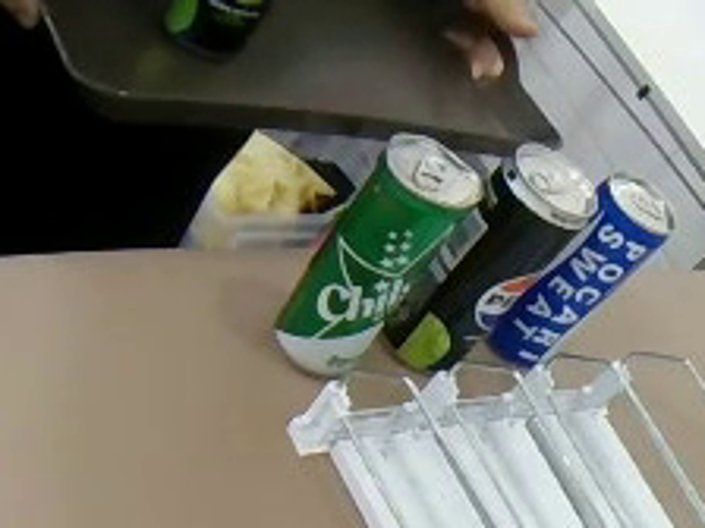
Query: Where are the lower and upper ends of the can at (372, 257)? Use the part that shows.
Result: (298, 365) and (450, 151)
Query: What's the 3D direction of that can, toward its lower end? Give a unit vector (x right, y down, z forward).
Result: (-0.46, 0.69, 0.56)
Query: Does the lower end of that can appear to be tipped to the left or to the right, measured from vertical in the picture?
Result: To the left.
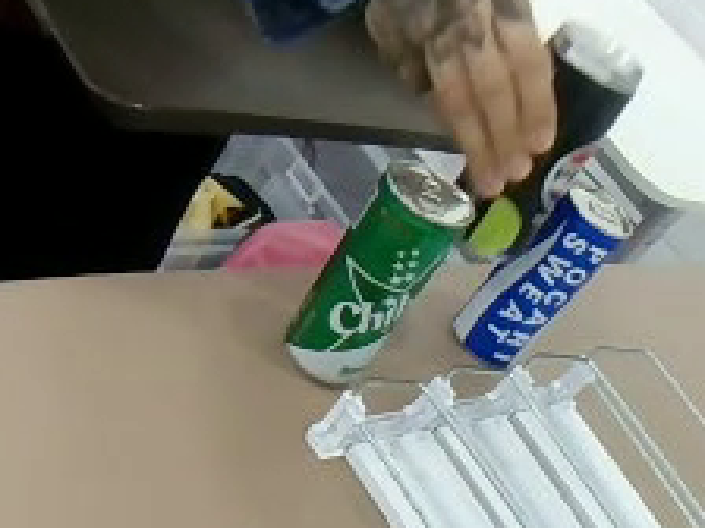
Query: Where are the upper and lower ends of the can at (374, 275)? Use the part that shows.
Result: (442, 177) and (307, 374)
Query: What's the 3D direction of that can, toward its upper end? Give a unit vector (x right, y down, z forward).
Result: (0.47, -0.72, -0.52)
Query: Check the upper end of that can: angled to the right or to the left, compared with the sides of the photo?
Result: To the right.
